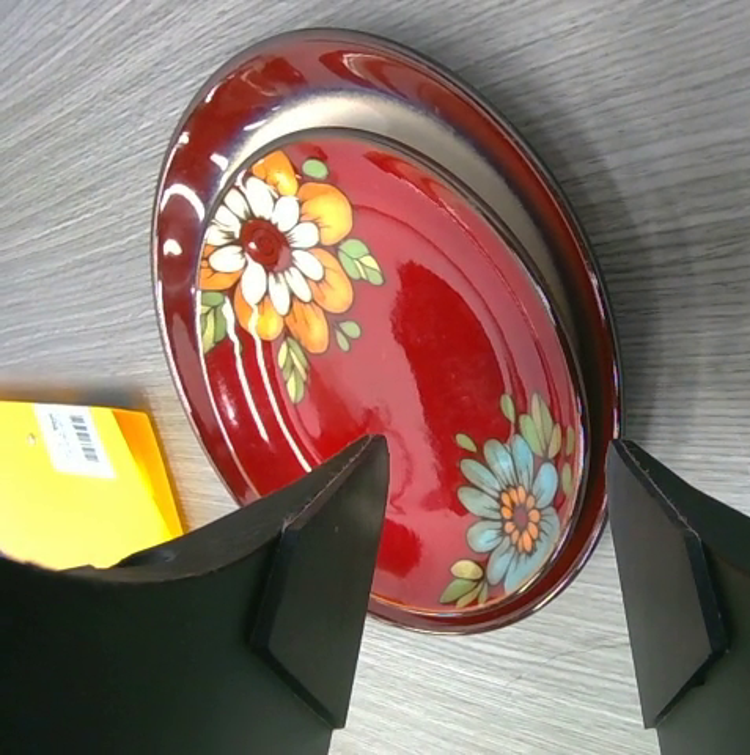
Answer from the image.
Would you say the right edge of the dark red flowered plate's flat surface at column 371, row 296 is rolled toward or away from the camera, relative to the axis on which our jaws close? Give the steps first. Normal (right, down, forward): x=-0.67, y=0.33, z=-0.67
Line between the fingertips: x=0.98, y=0.01, z=-0.21
Result: toward the camera
